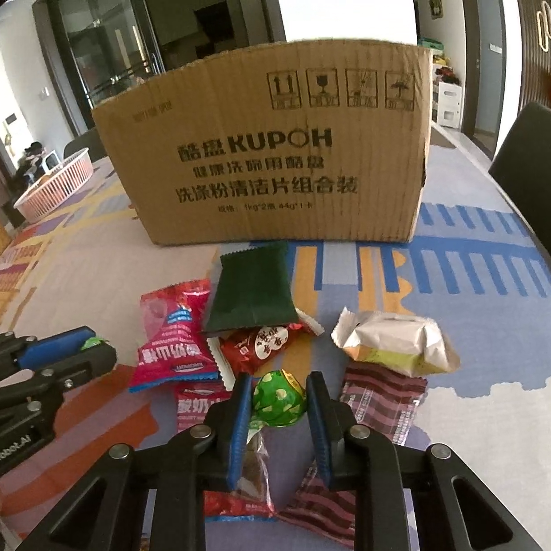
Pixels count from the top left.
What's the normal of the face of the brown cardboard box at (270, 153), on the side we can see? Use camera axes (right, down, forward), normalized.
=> [-0.17, 0.75, -0.64]
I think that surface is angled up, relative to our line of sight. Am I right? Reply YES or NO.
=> NO
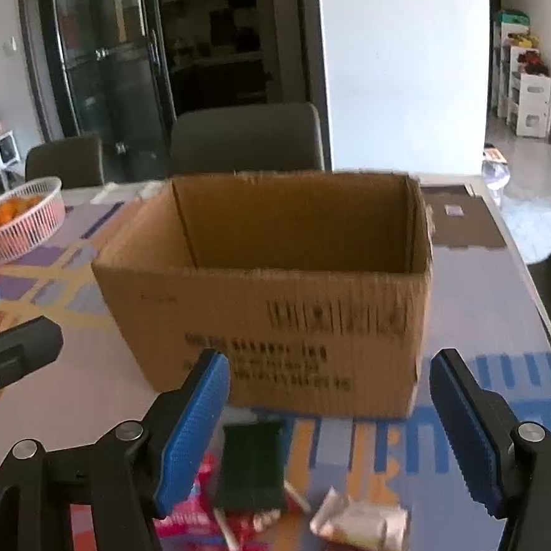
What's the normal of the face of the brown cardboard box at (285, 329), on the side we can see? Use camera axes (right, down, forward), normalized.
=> [-0.25, 0.62, -0.74]
